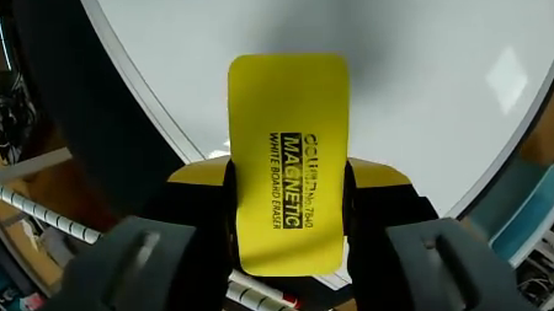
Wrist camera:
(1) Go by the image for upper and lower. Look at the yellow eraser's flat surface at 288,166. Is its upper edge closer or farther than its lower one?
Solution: closer
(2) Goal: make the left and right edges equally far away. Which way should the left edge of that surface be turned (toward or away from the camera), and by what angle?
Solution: 0 degrees
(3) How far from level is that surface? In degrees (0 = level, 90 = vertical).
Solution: 3 degrees
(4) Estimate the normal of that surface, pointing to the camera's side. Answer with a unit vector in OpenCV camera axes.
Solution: (-0.05, 0.28, -0.96)
